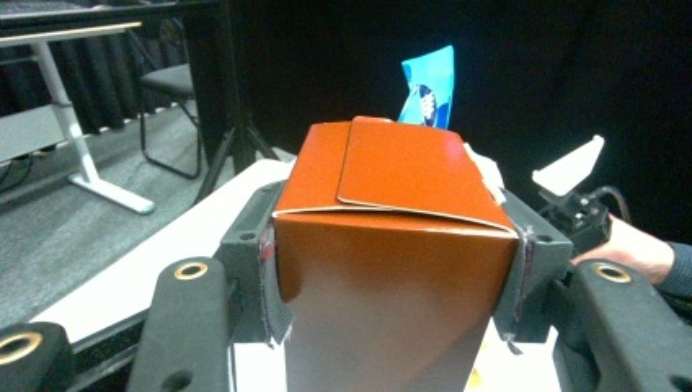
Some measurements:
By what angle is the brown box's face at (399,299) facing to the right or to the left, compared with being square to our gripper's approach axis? Left by 2°.
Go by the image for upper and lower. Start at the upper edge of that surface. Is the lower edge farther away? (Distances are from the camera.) Yes.
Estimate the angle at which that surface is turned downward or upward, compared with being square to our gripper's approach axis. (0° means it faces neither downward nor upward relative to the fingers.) Down by 9°.
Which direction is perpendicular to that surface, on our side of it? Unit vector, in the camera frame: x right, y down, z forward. x=-0.04, y=0.44, z=-0.90
